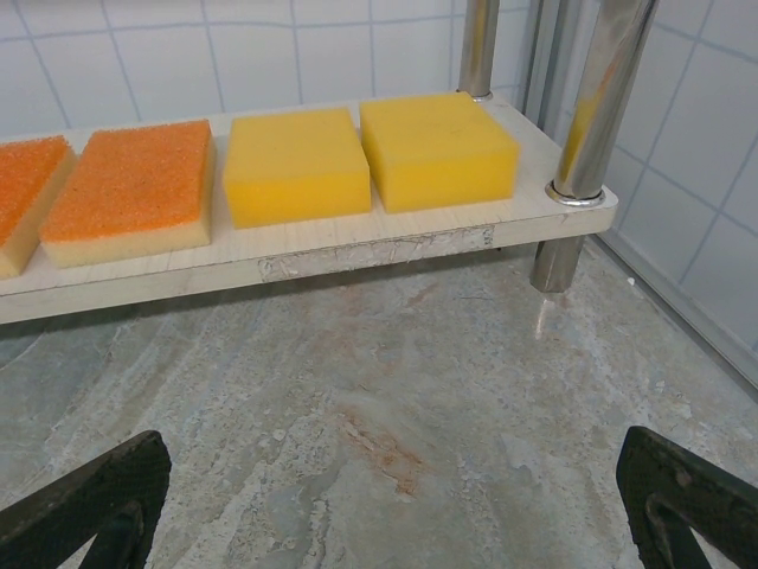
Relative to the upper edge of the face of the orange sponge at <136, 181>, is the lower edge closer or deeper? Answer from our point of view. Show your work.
Normal (right, down, forward): (-0.02, -0.75, -0.66)
Result: Closer
